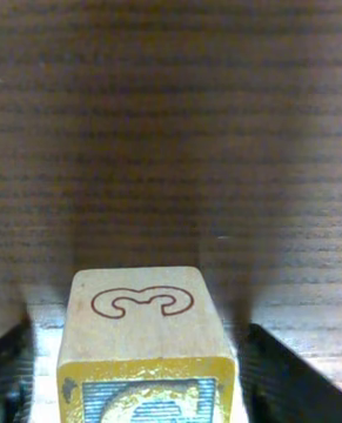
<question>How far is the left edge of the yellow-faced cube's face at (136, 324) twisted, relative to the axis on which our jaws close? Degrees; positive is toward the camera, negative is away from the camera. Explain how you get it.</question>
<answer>Normal (right, down, forward): (0.02, -0.93, -0.38)
Line between the fingertips: (0.99, 0.01, 0.10)
Result: -1</answer>
